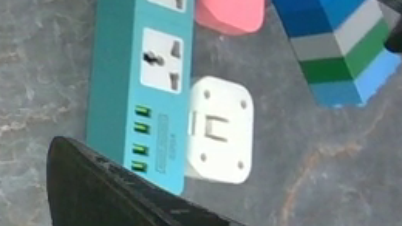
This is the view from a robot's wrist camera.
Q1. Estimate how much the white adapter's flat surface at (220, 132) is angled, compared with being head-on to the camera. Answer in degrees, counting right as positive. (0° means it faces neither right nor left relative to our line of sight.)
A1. 52

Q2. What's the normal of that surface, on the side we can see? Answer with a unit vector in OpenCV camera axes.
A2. [0.77, -0.05, -0.63]

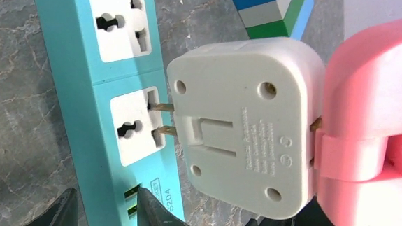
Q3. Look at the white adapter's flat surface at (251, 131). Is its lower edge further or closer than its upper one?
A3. further

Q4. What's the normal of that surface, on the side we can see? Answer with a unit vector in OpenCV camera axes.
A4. [-0.57, 0.36, -0.74]

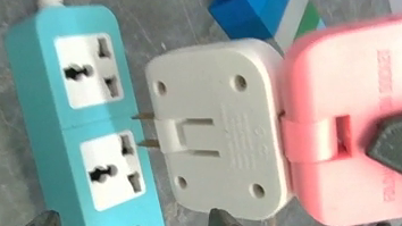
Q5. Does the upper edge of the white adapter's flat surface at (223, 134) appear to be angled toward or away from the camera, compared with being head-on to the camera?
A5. toward

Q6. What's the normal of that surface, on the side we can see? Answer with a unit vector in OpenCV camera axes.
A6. [-0.58, 0.27, -0.77]

